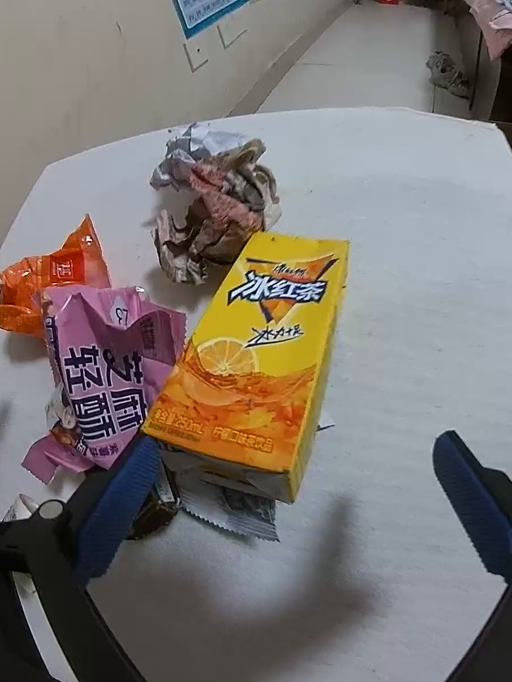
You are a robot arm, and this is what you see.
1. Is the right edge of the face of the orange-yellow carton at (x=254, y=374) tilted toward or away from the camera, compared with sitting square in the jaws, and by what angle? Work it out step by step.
Normal (right, down, forward): (-0.09, -0.66, -0.74)
Line between the fingertips: (0.99, 0.00, -0.11)
Result: 0°
